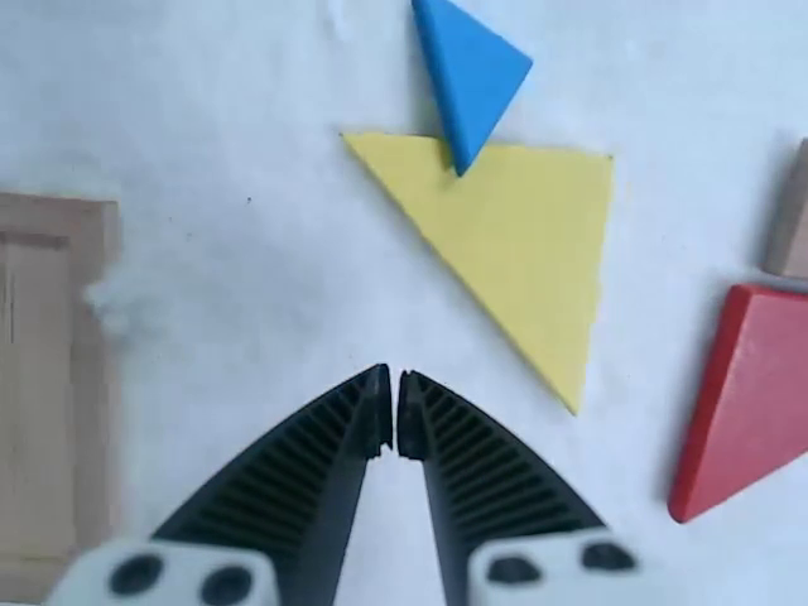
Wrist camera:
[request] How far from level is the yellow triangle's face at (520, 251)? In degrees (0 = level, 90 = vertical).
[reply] 3°.
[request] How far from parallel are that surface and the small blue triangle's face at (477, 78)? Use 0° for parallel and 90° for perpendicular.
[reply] 12°.
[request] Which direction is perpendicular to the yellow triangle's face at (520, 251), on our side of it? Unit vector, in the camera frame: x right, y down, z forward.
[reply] [-0.01, 0.13, -0.99]
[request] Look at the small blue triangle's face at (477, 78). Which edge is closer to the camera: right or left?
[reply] Left.
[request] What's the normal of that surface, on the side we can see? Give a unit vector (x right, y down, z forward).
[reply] [0.11, -0.05, -0.99]
